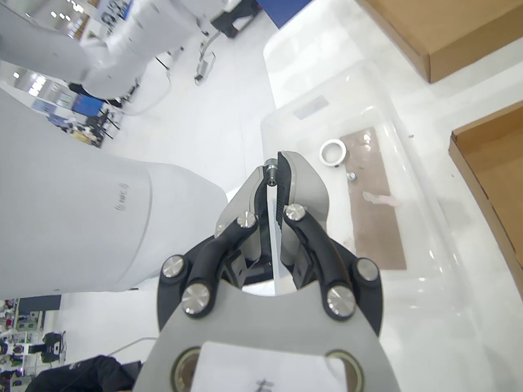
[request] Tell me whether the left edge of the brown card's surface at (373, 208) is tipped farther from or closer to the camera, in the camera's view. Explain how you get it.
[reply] Normal (right, down, forward): (-0.61, -0.18, -0.77)
Result: Farther
